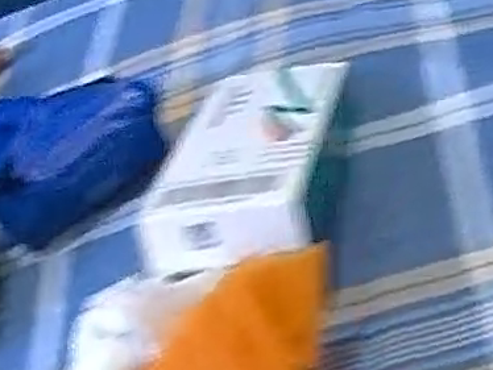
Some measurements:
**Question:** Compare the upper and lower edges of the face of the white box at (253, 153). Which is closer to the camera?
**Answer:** the lower edge

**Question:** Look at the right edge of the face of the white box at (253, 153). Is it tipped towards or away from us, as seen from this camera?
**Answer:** towards

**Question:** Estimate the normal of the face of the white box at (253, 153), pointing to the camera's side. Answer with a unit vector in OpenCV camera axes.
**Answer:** [-0.24, -0.85, -0.47]

